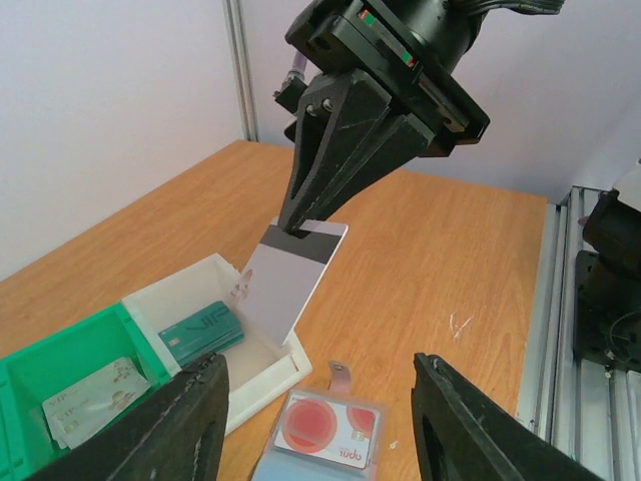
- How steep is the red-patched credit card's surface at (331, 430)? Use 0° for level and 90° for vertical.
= 2°
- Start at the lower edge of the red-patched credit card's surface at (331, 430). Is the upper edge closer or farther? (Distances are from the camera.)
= farther
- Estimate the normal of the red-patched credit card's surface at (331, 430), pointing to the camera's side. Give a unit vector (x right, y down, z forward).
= [-0.05, -0.82, -0.57]
